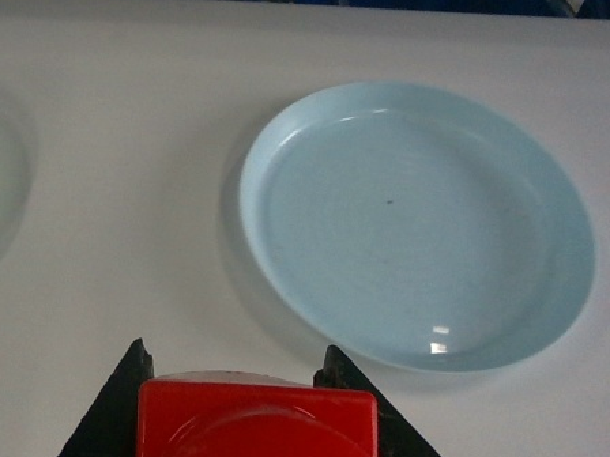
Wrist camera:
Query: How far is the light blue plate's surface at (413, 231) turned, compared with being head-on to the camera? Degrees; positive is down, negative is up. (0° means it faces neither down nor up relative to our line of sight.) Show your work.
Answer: Normal (right, down, forward): [0.19, -0.52, -0.83]
Result: -33
